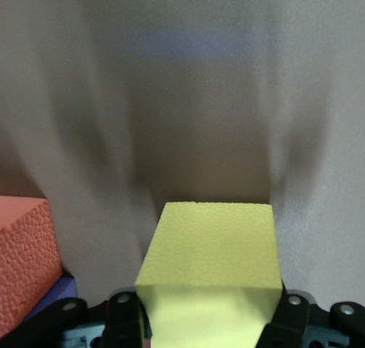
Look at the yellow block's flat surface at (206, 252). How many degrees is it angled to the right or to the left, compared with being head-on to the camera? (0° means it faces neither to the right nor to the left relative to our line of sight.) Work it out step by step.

Normal (right, down, forward): x=-0.07, y=-0.87, z=-0.49
Result: 3 degrees left

